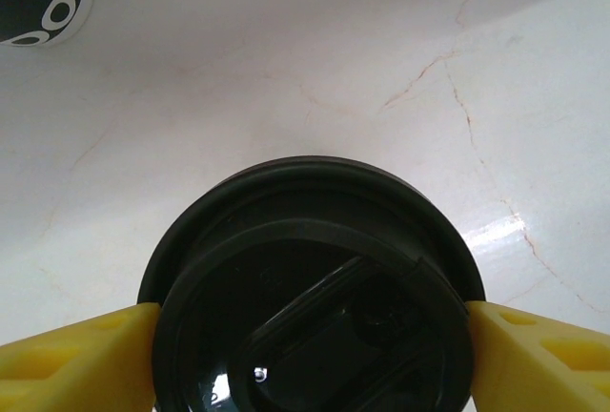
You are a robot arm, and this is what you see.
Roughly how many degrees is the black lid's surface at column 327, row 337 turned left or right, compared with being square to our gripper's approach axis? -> 1° left
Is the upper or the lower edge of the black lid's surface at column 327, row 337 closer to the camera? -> Upper
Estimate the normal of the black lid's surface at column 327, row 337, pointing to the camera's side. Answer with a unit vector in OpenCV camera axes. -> x=-0.04, y=0.21, z=-0.98
